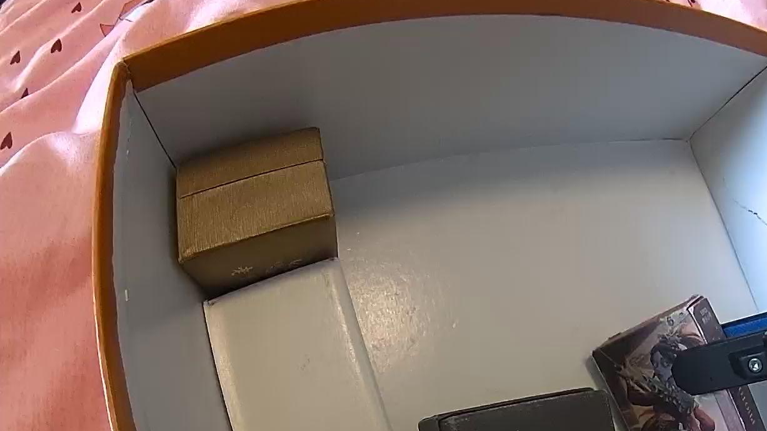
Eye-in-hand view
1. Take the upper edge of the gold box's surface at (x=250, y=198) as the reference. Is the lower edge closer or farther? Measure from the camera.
closer
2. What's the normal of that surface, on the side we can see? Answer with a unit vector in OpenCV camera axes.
x=0.08, y=-0.46, z=-0.89
